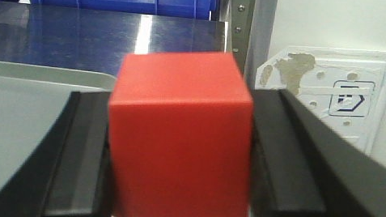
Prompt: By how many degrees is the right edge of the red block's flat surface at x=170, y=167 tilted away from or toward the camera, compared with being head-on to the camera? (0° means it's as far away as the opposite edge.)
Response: 4° away.

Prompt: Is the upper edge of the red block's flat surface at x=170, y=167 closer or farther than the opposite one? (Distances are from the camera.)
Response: Closer.

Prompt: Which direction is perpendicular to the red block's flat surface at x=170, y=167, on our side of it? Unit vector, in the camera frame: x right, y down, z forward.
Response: [0.11, 0.43, -0.90]

